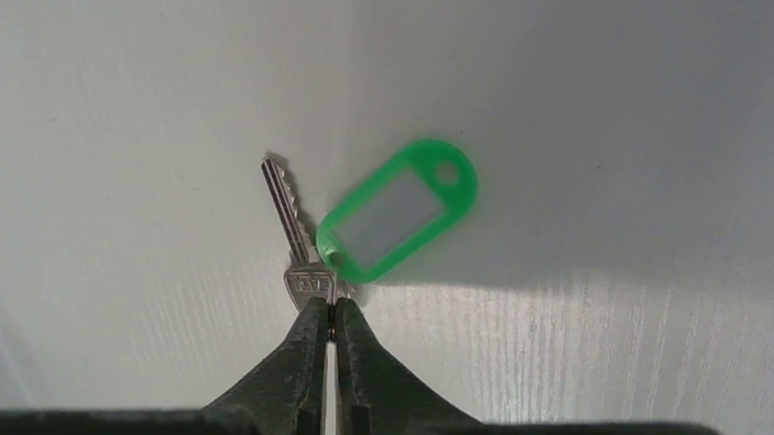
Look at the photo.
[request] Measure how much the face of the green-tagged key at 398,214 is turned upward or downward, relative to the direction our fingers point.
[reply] up by 23°
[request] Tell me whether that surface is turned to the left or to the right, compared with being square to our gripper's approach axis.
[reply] left
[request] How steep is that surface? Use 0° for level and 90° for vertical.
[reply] 3°
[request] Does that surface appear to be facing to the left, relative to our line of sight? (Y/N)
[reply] Y
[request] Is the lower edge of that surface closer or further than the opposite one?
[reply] further
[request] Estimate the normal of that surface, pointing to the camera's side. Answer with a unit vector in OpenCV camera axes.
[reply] x=-0.33, y=0.39, z=-0.86
